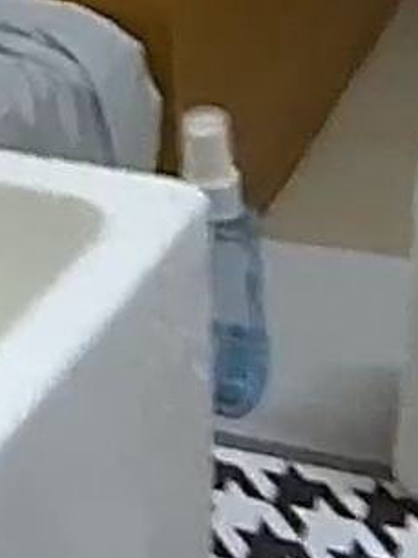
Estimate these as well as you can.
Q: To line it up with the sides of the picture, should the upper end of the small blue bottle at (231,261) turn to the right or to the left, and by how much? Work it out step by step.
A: Ends: upper (209,106); lower (252,416)
Result: Turn it 8° right.
